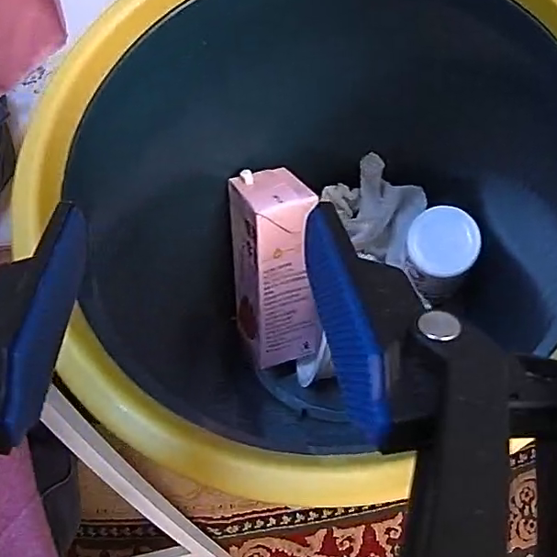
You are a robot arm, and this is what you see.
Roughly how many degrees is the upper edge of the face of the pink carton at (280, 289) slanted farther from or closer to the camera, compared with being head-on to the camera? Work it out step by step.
Normal (right, down, forward): x=0.27, y=0.54, z=-0.79
Result: 36° closer to the camera
